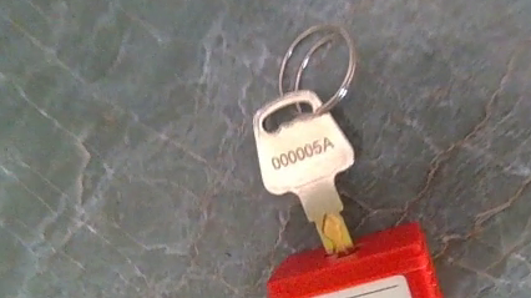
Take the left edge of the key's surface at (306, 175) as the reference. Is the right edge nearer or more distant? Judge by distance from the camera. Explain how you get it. Normal (right, down, forward): x=-0.30, y=0.10, z=-0.95
Result: nearer
